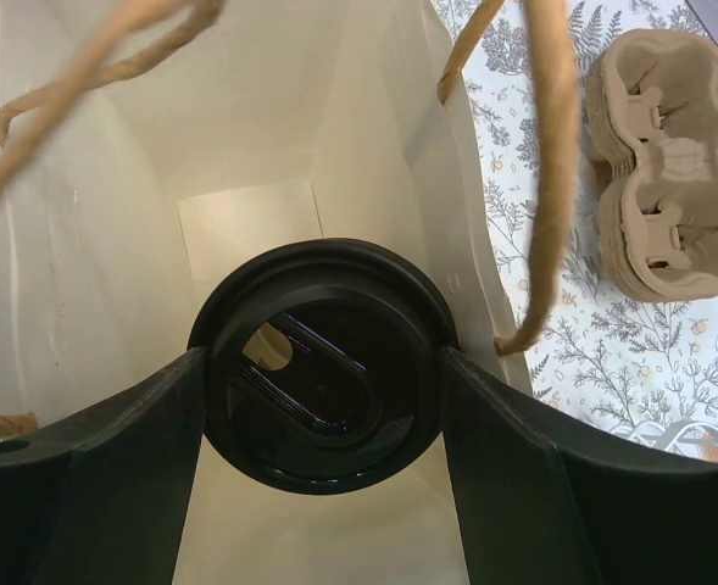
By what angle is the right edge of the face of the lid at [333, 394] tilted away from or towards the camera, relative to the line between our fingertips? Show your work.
Normal (right, down, forward): [0.05, 0.20, -0.98]
Line between the fingertips: [1.00, 0.00, 0.06]
Result: 0 degrees

